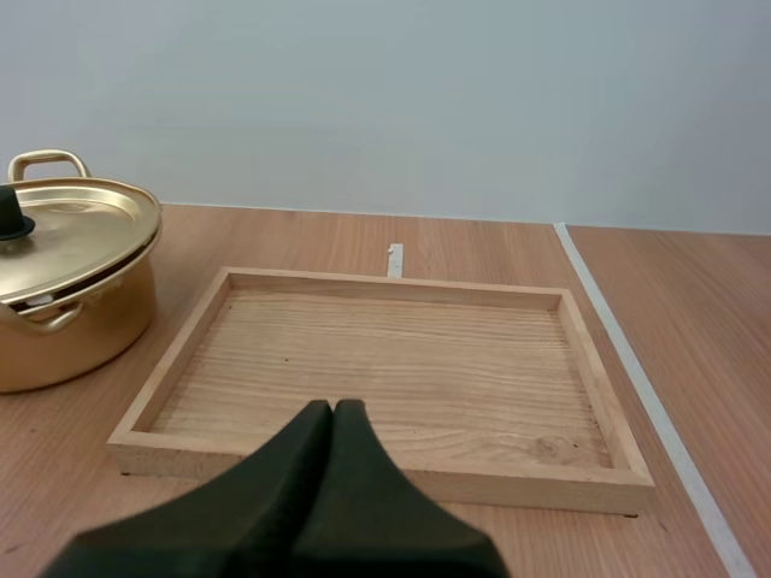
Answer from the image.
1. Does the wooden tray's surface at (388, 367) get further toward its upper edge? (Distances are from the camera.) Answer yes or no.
Yes
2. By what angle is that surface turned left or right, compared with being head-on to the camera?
Right by 3 degrees
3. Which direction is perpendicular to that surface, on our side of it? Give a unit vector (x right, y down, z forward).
x=0.03, y=-0.81, z=-0.58
